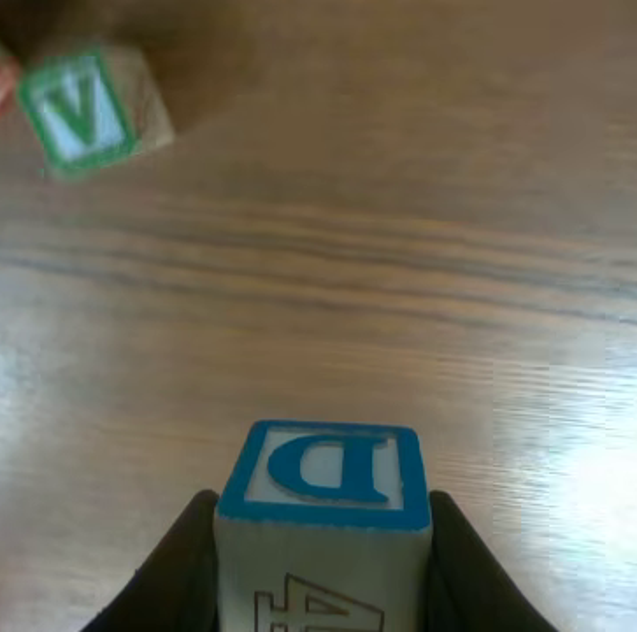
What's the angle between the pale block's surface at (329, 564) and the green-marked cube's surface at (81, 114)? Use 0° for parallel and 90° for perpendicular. 8 degrees
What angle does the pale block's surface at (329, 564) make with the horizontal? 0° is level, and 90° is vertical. 9 degrees
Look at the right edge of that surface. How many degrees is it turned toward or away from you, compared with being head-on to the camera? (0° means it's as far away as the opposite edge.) 3 degrees toward
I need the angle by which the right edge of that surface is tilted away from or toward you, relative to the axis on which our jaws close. 3 degrees toward
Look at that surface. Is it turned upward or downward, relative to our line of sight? down
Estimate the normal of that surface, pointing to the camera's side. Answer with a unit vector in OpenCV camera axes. (-0.06, 0.26, -0.96)
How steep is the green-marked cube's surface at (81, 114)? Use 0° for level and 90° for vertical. 1 degree
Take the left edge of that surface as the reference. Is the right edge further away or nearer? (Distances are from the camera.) nearer
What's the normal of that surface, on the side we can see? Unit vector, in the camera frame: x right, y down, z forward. (-0.11, 0.38, -0.92)
